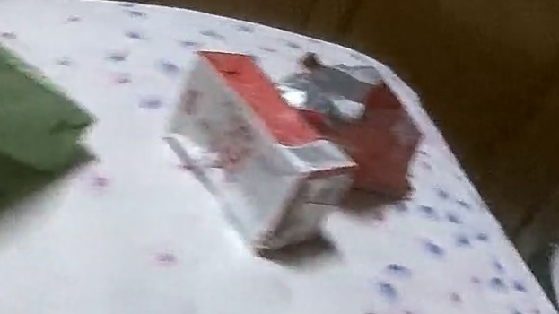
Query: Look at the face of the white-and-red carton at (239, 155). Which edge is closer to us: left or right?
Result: The right edge
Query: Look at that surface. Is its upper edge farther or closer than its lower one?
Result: Closer
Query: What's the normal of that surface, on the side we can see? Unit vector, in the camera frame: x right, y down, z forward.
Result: [-0.73, 0.09, -0.67]
